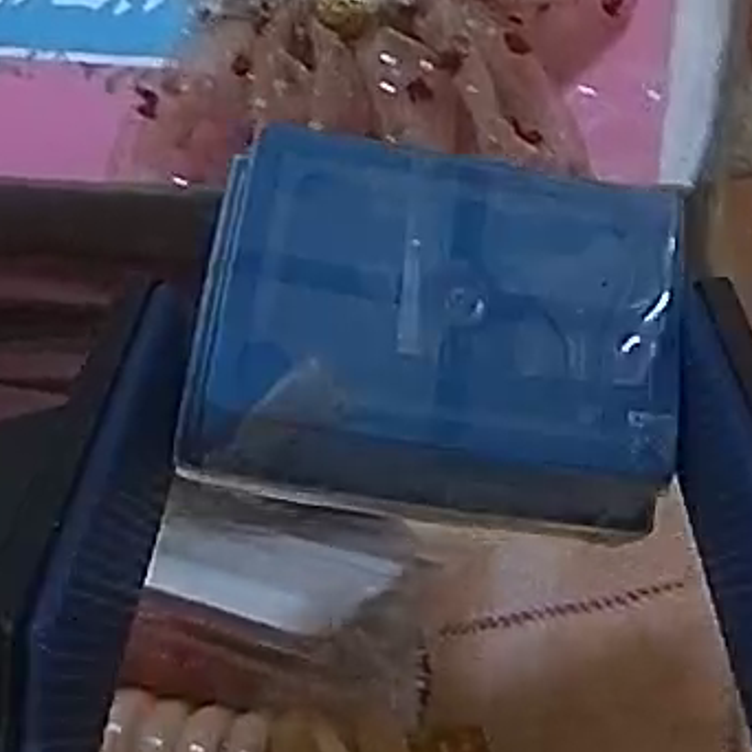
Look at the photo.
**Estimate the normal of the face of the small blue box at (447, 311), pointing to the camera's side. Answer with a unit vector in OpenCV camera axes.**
[0.07, -0.40, -0.92]

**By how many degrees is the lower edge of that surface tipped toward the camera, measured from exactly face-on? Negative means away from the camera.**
26

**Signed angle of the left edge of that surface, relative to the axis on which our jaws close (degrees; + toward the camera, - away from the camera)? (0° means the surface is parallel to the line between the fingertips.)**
5

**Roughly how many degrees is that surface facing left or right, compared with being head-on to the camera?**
7° right.

